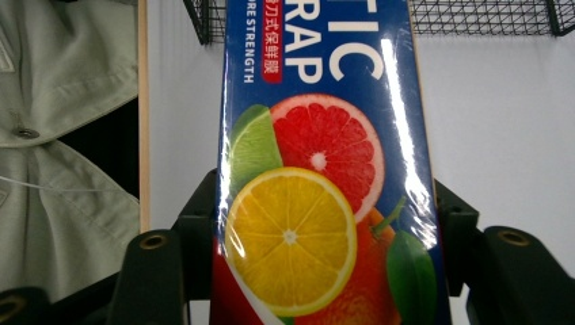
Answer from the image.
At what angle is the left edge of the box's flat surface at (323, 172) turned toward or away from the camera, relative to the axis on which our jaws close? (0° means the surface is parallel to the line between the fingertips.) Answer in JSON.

{"direction": "away", "degrees": 1}

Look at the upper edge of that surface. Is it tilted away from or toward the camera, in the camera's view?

away

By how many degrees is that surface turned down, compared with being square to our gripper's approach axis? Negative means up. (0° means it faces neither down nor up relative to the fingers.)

-31

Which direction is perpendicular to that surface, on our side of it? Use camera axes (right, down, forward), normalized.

x=-0.02, y=-0.23, z=-0.97

